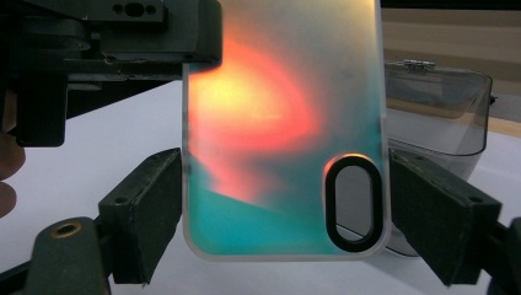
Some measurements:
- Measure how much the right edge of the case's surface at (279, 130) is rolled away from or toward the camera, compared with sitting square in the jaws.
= 0 deg
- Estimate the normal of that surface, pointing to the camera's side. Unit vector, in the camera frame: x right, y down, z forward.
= [0.00, -0.08, -1.00]
